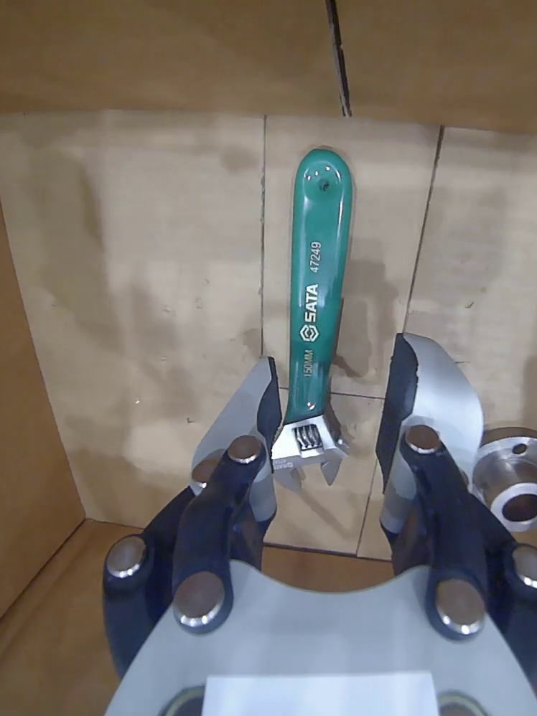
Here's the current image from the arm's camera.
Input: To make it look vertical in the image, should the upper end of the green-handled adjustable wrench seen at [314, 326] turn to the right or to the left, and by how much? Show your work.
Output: Ends: upper [324, 148]; lower [304, 489]
Result: Turn it 3° left.
